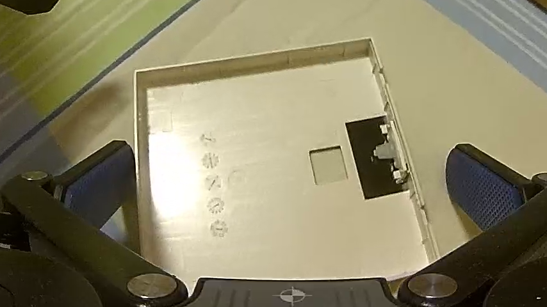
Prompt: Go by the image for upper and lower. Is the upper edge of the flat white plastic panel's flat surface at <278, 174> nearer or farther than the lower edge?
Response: farther

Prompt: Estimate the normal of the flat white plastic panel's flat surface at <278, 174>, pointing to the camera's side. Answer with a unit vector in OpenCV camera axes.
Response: [-0.03, -0.37, -0.93]

